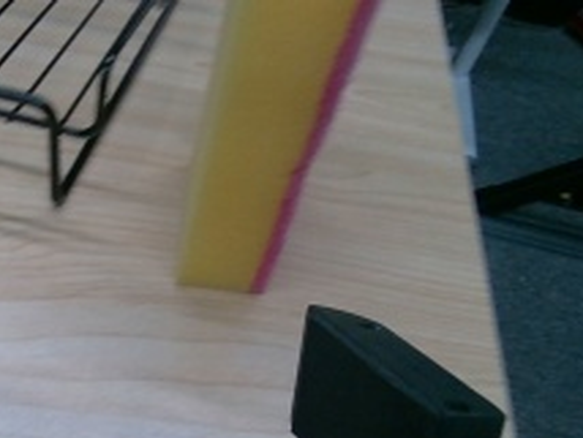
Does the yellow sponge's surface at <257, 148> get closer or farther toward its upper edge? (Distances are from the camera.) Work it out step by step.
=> Normal (right, down, forward): (0.01, 0.68, -0.73)
Result: closer
